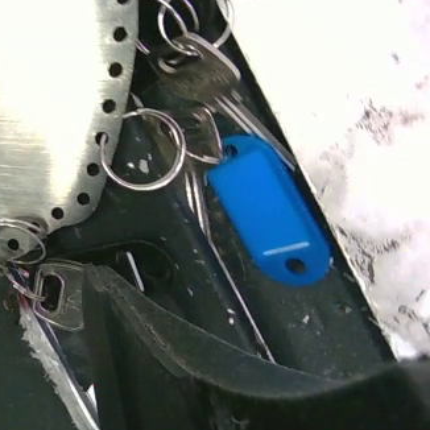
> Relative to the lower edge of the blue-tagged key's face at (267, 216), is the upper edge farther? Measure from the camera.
Nope
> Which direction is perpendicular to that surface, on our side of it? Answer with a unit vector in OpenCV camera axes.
x=-0.09, y=0.27, z=-0.96
